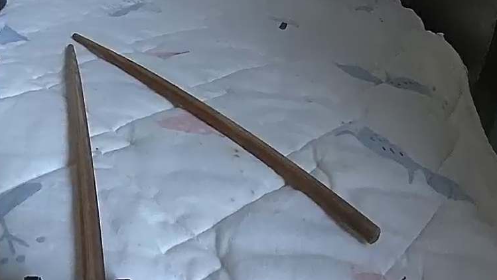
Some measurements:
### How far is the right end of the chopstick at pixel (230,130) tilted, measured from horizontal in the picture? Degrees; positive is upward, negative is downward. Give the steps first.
Ends: right (377,240); left (72,35)
Result: -34

